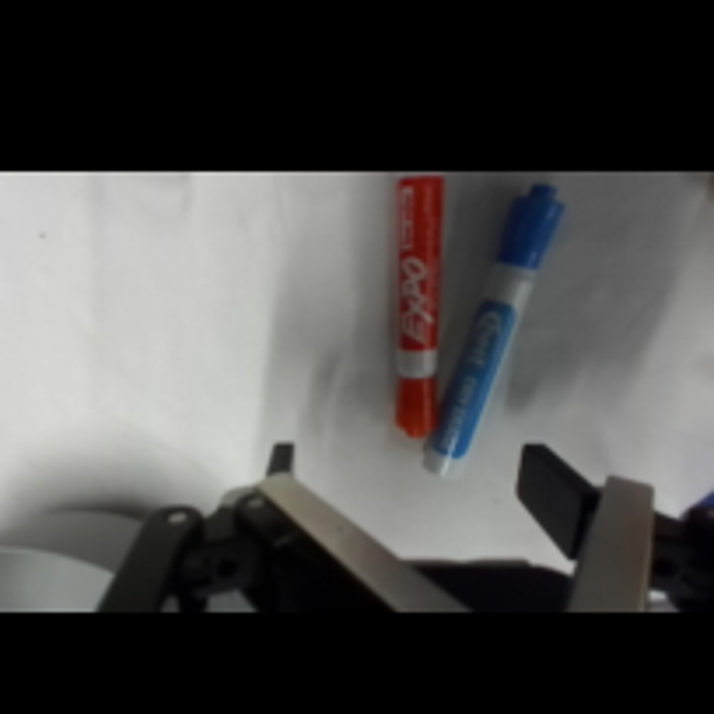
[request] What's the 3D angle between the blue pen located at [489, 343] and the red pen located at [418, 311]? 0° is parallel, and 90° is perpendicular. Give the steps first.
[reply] Ends: upper [546, 187]; lower [440, 476]
Axis, lower to upper (right, down, forward): [0.26, -0.95, -0.17]
Other ends: upper [422, 171]; lower [415, 435]
Other axis, lower to upper: [-0.02, -0.98, -0.20]
Result: 16°
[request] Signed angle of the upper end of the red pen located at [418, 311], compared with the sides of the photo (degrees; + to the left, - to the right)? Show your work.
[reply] Ends: upper [422, 171]; lower [415, 435]
Result: -1
